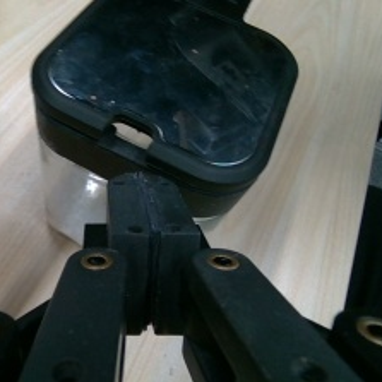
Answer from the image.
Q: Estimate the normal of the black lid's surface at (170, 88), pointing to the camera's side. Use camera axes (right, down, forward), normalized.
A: (0.30, -0.50, -0.81)
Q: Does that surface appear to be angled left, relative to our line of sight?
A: Nope
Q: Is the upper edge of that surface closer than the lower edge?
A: Nope
